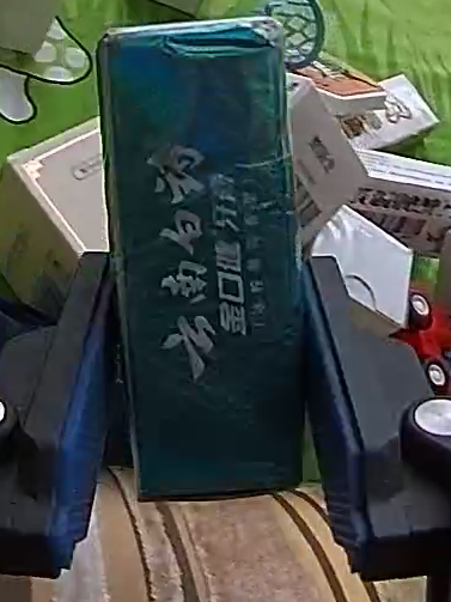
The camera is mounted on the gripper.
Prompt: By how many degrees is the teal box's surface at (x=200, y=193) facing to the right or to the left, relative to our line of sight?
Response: 1 degree right

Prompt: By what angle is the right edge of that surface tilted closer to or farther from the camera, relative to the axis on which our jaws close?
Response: 0 degrees

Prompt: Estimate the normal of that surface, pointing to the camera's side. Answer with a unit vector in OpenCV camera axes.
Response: [0.04, 0.12, -0.99]

